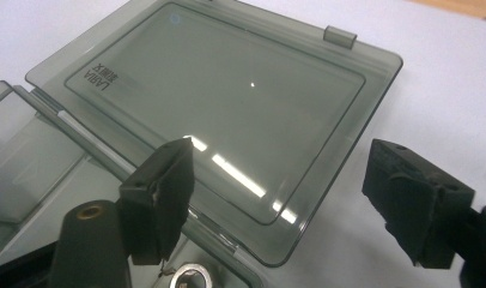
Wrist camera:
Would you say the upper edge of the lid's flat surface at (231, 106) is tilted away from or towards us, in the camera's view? away
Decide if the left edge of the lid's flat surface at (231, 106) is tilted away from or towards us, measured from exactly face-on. away
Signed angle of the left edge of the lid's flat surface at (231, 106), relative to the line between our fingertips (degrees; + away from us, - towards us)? 10
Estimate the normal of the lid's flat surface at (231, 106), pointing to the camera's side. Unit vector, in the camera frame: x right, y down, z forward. x=-0.20, y=-0.41, z=-0.89
